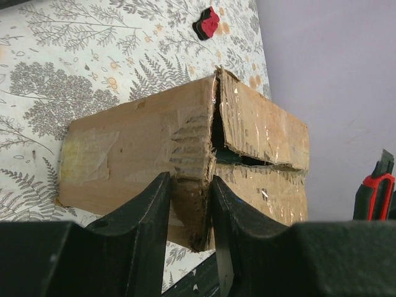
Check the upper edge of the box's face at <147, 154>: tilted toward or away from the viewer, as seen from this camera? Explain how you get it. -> Normal (right, down, forward): (-0.66, -0.17, -0.73)
Result: Away
